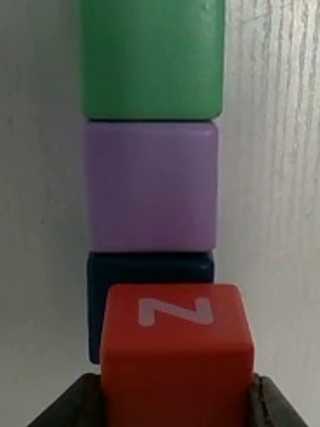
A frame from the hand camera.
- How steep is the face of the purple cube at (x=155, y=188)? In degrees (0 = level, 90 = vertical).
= 1°
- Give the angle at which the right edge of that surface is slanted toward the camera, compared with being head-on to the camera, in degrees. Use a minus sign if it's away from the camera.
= 0
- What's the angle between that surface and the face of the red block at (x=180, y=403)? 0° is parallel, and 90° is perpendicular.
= 4°
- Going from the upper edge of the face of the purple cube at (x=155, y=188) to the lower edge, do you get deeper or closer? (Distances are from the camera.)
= deeper
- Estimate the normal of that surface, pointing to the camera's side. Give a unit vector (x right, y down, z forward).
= [0.00, 0.32, -0.95]
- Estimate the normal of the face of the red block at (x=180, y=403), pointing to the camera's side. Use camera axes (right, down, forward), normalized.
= [0.03, 0.27, -0.96]
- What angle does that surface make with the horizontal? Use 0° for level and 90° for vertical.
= 5°
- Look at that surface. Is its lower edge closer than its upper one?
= no
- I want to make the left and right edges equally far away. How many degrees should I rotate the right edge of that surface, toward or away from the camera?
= turn it toward the camera by 4°
